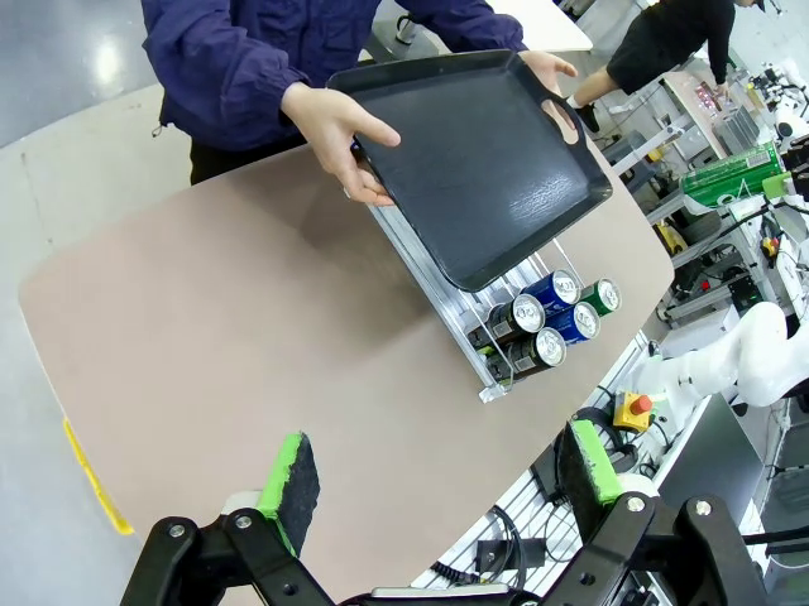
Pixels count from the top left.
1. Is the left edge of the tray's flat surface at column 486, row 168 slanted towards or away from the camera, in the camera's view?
towards the camera
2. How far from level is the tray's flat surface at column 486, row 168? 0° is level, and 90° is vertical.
4 deg
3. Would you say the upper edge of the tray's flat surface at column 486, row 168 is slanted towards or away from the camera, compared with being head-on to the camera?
away from the camera
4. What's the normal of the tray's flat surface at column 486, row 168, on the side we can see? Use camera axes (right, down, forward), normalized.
[0.44, -0.26, -0.86]
